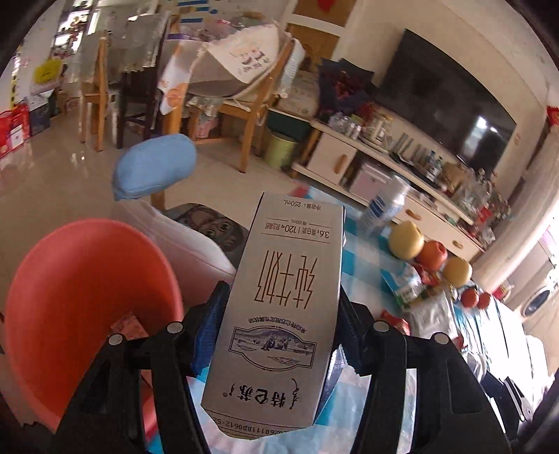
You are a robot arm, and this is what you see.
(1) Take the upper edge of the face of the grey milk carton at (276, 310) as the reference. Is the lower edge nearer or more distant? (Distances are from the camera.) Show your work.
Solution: Normal (right, down, forward): [-0.02, -0.58, -0.82]
Result: Nearer.
